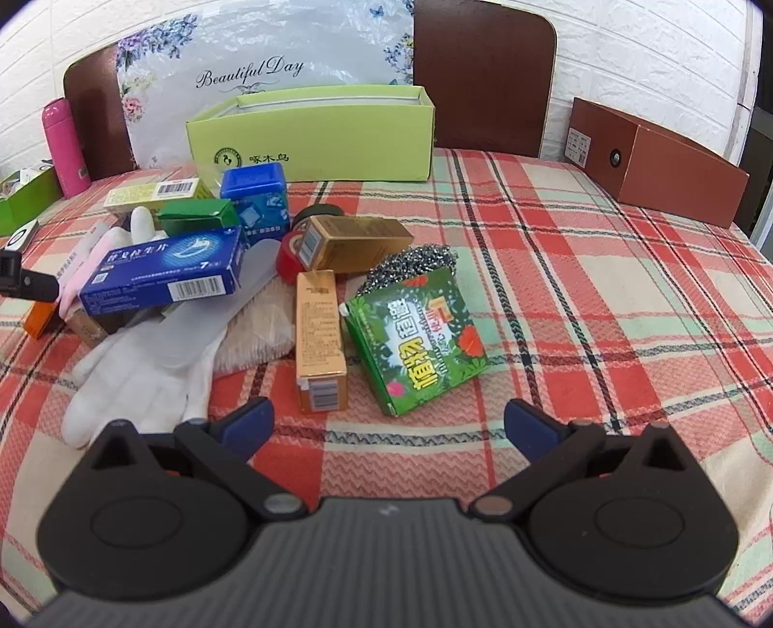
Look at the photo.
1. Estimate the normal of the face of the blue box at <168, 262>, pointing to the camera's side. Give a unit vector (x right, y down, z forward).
x=0.02, y=-0.76, z=-0.65
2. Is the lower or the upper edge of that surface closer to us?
lower
